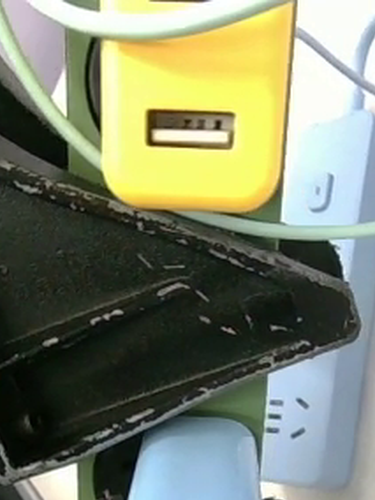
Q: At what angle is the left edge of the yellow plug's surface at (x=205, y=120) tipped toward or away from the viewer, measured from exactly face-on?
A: 5 degrees away
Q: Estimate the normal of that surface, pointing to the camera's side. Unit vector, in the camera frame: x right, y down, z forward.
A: x=-0.11, y=0.20, z=-0.97
